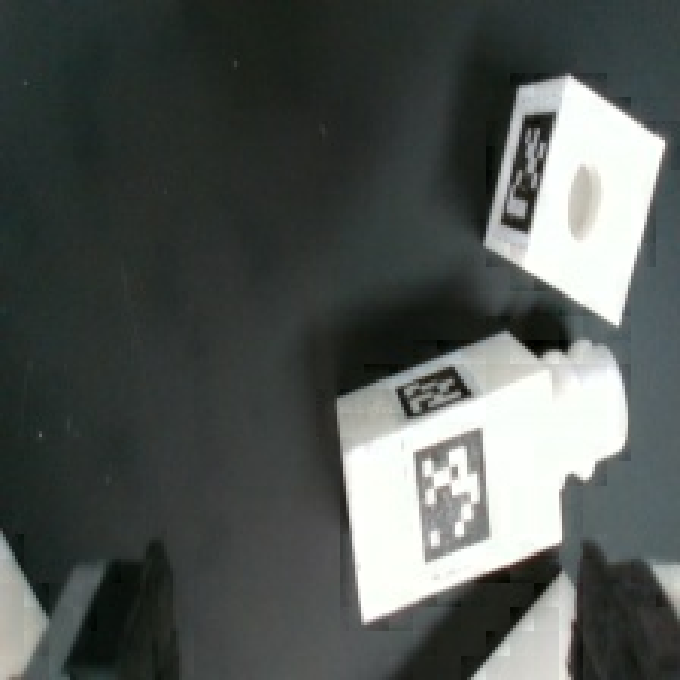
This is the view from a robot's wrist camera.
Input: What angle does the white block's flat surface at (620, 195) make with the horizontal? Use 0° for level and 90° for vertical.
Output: 2 deg
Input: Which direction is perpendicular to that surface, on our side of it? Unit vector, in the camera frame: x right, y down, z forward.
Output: [0.06, 0.24, -0.97]
